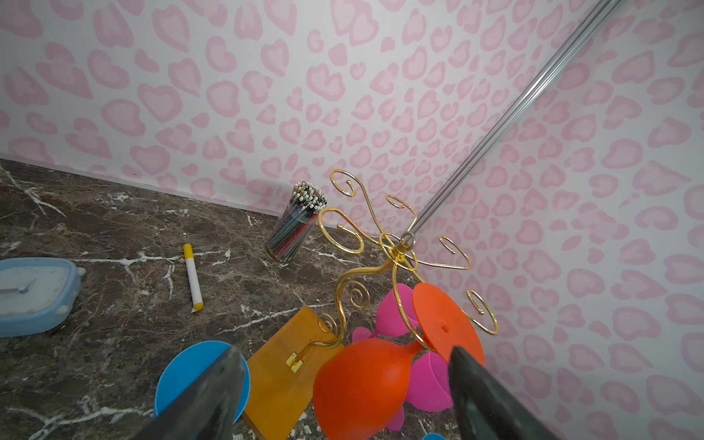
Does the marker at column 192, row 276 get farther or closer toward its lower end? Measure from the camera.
Closer
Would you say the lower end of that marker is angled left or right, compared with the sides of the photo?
Right
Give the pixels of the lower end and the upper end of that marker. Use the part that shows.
column 198, row 310 and column 186, row 243
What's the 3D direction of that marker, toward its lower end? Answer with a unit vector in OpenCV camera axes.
(0.49, 0.71, -0.51)
